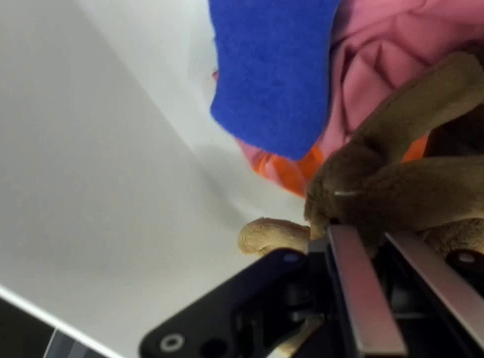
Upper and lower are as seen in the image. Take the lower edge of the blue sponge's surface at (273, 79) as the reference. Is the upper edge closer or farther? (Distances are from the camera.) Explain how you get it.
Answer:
Normal (right, down, forward): (-0.41, 0.54, -0.74)
Result: Closer.
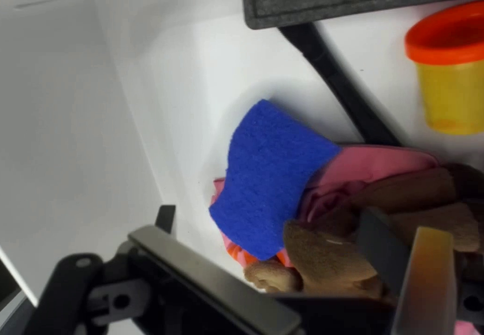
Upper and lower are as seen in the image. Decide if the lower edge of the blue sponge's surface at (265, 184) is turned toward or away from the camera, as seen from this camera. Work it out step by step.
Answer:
Normal (right, down, forward): (-0.38, 0.28, -0.88)
Result: Away.
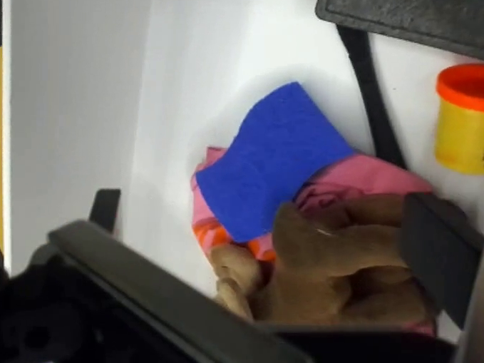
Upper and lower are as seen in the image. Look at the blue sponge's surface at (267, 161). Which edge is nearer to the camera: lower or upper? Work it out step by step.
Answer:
Normal (right, down, forward): (-0.28, 0.18, -0.94)
Result: Upper.
